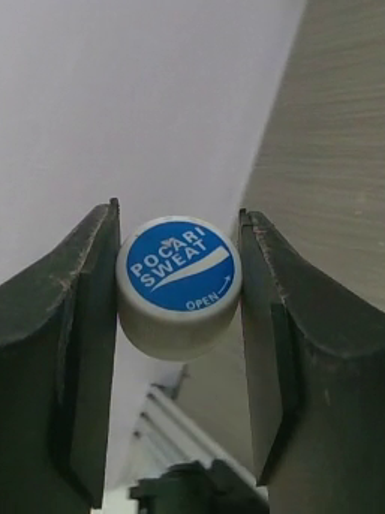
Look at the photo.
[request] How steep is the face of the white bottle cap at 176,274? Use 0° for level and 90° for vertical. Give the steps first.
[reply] Normal (right, down, forward): x=0.11, y=-0.61, z=-0.79
Up: x=-0.82, y=-0.28, z=-0.49
Result: 62 degrees.
